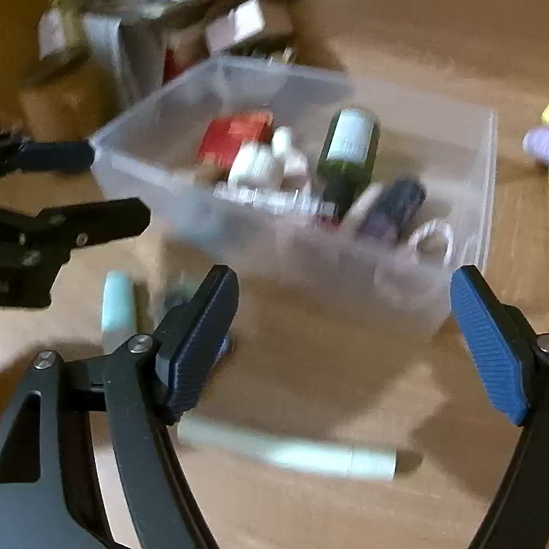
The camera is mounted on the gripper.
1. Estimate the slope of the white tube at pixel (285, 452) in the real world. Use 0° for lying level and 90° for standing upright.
1°
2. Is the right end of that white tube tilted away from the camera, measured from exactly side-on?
nope
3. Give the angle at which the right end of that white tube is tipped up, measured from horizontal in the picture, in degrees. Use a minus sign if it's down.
-12
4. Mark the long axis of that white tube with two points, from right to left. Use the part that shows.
(395, 466) and (179, 421)
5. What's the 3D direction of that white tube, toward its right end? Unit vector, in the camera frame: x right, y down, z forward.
(0.95, 0.14, -0.26)
